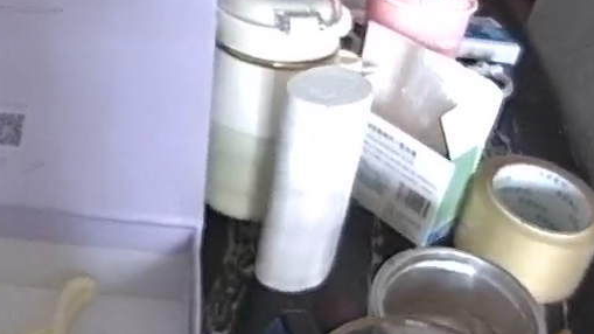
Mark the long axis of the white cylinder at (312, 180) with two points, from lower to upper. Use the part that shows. (289, 293) and (332, 66)
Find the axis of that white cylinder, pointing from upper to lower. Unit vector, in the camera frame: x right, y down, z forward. [-0.14, 0.82, 0.55]
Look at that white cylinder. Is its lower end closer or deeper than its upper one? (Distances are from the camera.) deeper
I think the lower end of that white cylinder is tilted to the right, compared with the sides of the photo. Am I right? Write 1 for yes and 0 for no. 0
